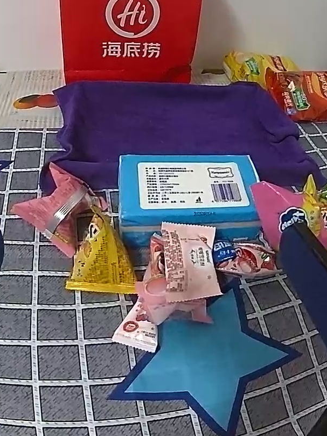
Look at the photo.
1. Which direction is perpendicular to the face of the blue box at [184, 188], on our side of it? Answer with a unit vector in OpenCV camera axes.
(0.11, -0.57, -0.81)
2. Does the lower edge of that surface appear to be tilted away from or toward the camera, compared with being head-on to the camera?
Toward the camera
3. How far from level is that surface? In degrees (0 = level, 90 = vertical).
4°
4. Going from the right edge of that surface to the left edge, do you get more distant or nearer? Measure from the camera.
Nearer
